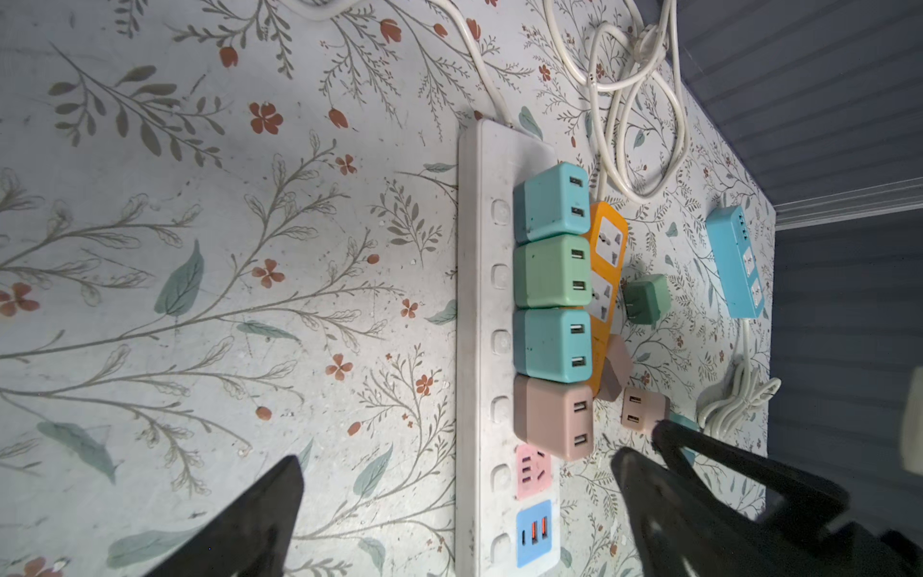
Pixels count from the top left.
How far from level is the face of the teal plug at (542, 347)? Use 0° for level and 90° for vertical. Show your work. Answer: Normal (right, down, forward): [-0.84, -0.03, -0.55]
Up: [0.54, -0.05, -0.84]
Result: 89 degrees
